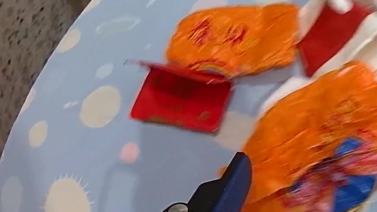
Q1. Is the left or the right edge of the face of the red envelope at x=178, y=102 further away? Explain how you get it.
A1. Normal (right, down, forward): x=-0.36, y=-0.48, z=-0.80
Result: Left

